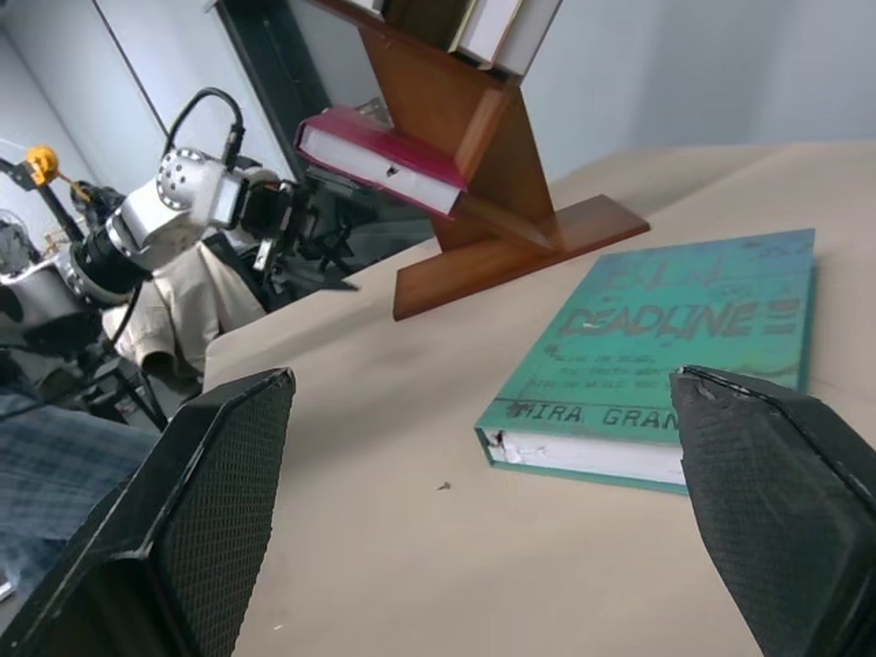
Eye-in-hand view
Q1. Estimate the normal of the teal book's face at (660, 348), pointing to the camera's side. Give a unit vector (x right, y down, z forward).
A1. [-0.37, -0.85, -0.38]

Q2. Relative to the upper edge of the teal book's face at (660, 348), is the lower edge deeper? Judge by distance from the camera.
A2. No

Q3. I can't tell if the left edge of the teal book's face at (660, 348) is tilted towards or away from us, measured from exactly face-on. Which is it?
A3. Away

